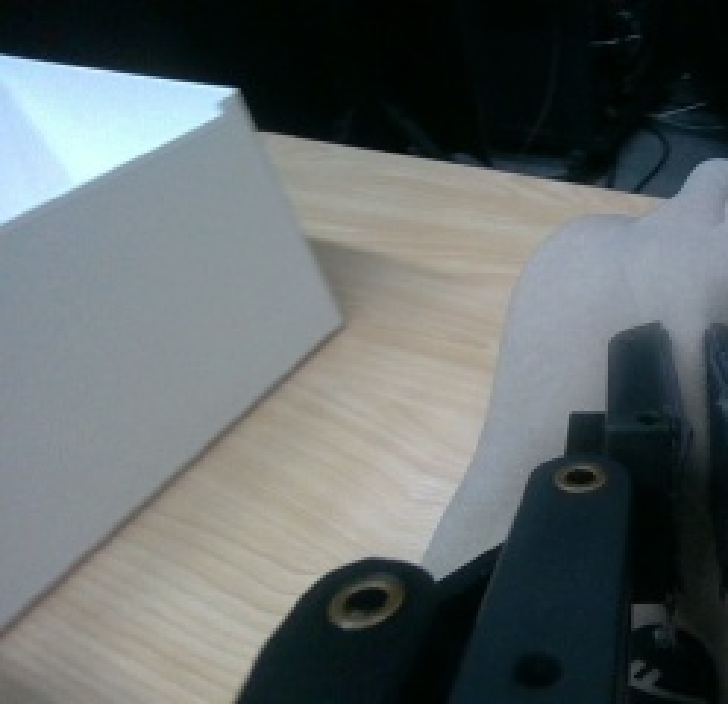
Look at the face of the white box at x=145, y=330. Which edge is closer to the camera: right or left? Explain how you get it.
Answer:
Normal (right, down, forward): x=0.72, y=0.25, z=-0.64
Result: the left edge
